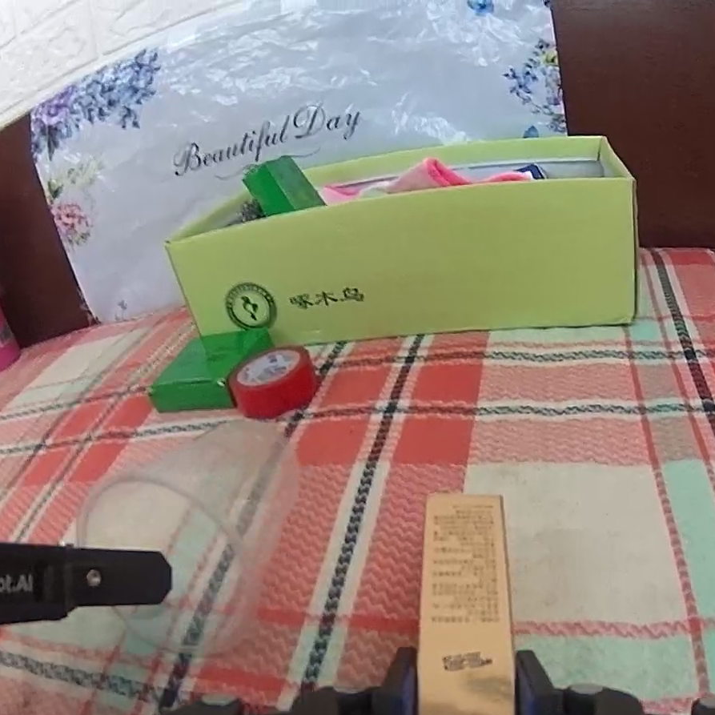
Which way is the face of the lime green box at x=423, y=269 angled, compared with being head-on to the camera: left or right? Left.
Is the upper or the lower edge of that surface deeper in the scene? Lower.
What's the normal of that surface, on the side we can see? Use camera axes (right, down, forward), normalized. x=-0.24, y=0.53, z=-0.81
